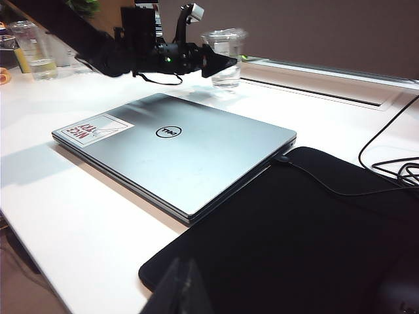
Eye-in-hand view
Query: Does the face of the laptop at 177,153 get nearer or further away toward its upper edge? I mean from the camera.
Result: further away
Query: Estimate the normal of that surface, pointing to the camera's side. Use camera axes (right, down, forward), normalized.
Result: [-0.06, -0.85, -0.53]
